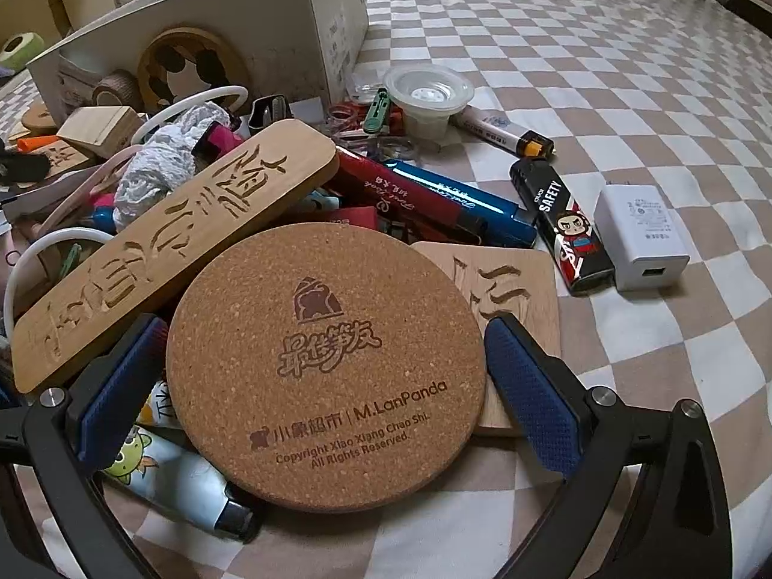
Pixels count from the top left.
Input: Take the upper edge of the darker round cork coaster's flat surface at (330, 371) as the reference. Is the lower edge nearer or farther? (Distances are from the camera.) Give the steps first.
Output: Normal (right, down, forward): [0.17, -0.47, -0.87]
Result: nearer
